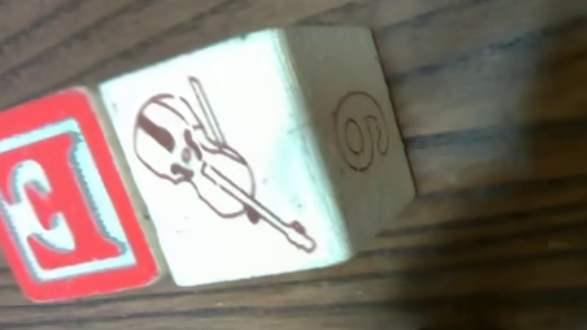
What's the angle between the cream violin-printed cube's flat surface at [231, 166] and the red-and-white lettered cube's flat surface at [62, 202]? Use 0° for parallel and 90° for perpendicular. 0°
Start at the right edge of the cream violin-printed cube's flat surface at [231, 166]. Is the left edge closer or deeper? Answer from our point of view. Deeper
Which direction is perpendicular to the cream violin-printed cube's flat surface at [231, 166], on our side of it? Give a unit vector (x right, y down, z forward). (-0.49, 0.24, -0.84)
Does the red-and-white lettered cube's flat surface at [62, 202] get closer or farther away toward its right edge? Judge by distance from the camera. Closer
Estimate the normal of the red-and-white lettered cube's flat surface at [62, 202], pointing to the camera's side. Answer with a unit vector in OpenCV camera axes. (-0.50, 0.24, -0.83)
